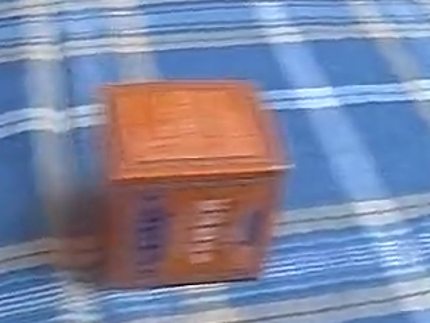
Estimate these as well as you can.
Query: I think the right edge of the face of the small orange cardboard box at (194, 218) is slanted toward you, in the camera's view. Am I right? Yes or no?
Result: No
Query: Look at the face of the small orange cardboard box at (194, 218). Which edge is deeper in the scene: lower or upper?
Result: Lower
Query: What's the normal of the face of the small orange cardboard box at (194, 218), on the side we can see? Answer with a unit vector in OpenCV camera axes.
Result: x=0.19, y=0.61, z=-0.77
